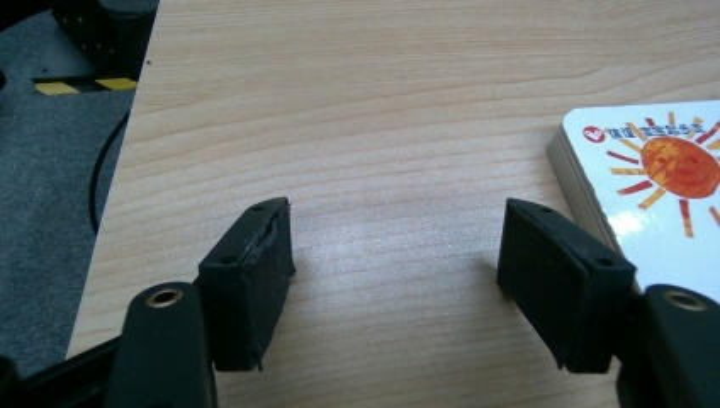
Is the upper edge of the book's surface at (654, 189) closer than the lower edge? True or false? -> False
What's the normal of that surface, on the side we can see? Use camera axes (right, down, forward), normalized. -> (-0.02, -0.50, -0.87)
